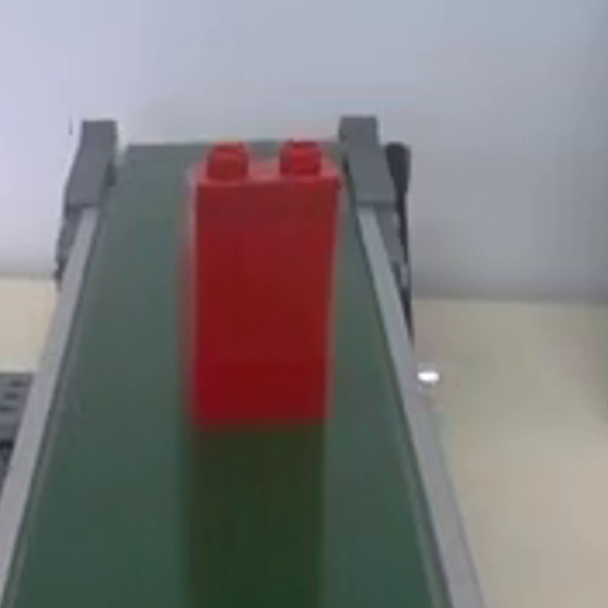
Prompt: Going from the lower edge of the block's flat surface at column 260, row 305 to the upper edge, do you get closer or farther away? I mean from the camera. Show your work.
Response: Normal (right, down, forward): [0.11, 0.34, -0.93]
Result: Closer

